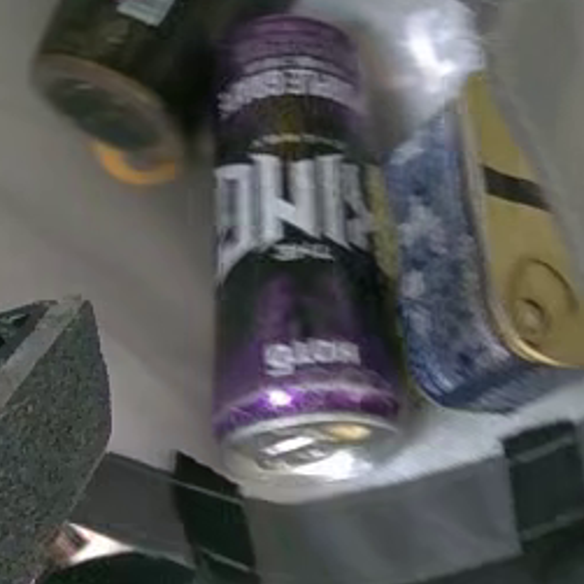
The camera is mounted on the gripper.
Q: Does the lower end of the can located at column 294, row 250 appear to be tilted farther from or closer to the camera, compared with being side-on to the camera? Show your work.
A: Ends: lower column 312, row 481; upper column 277, row 17
Axis, upper to lower (right, down, forward): (0.06, 0.89, -0.45)
Result: Closer.
